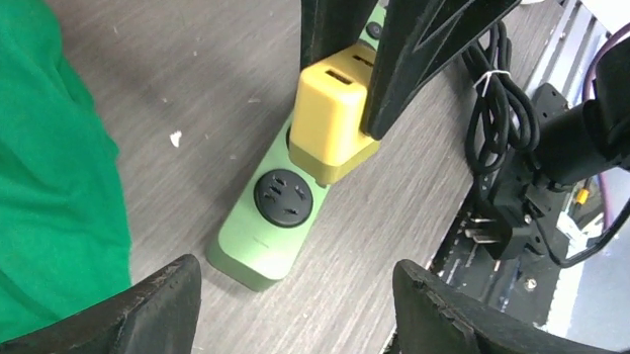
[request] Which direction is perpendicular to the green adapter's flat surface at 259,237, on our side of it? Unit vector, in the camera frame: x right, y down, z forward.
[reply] x=0.40, y=-0.36, z=-0.84
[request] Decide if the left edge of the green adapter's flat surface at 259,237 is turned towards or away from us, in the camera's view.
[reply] towards
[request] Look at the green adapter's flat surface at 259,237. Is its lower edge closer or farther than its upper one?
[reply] closer
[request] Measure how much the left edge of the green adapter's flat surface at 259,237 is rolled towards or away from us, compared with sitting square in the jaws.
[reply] 22° towards
